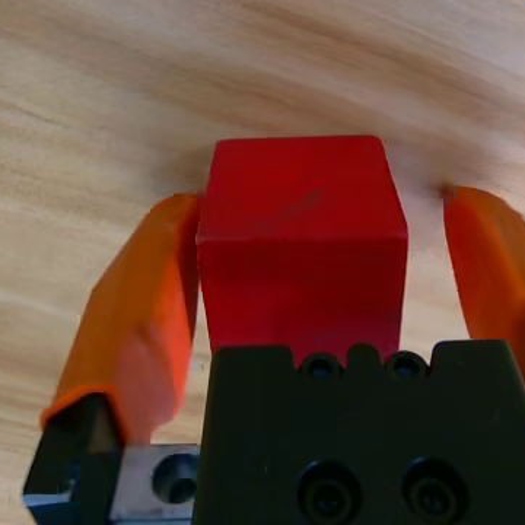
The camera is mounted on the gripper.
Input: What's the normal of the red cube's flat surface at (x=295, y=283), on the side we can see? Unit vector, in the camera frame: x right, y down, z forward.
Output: x=-0.06, y=0.59, z=-0.81
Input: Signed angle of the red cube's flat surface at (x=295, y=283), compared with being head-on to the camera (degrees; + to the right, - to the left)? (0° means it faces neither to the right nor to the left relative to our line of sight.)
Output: -1
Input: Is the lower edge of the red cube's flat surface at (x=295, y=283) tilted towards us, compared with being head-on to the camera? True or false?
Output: False
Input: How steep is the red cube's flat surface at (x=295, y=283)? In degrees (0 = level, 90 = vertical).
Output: 4°
